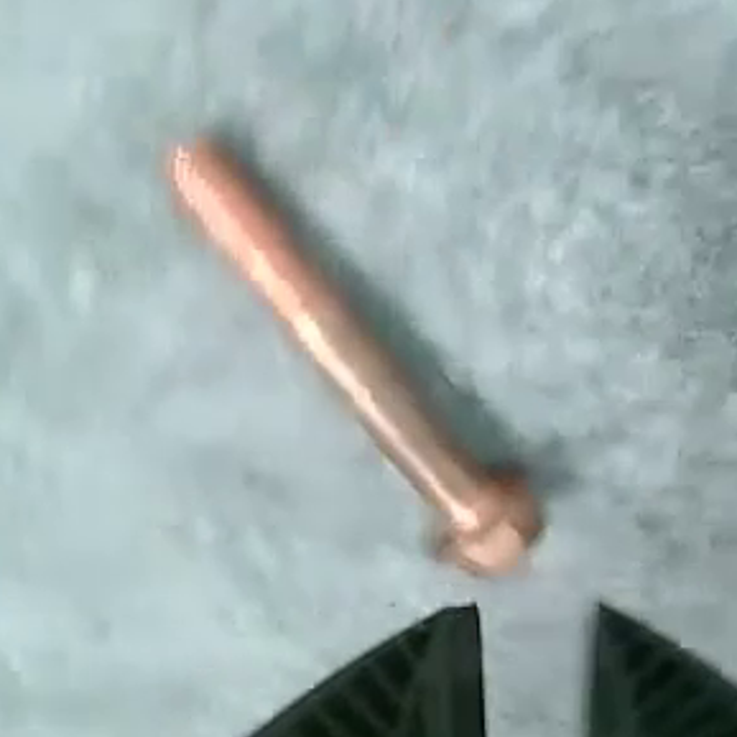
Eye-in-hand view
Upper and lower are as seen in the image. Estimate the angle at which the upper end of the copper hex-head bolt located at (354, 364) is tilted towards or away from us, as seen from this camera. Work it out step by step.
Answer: Ends: upper (177, 147); lower (517, 564)
Axis, lower to upper (right, down, forward): x=-0.61, y=-0.77, z=-0.18
Result: Towards by 10°.
